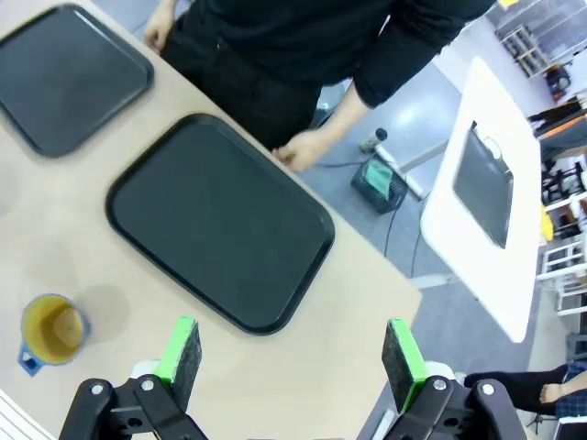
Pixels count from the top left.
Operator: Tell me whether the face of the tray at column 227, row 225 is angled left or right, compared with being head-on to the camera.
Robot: Right
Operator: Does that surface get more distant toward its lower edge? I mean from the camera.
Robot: No
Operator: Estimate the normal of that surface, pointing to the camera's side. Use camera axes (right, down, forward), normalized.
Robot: x=0.45, y=-0.28, z=-0.85
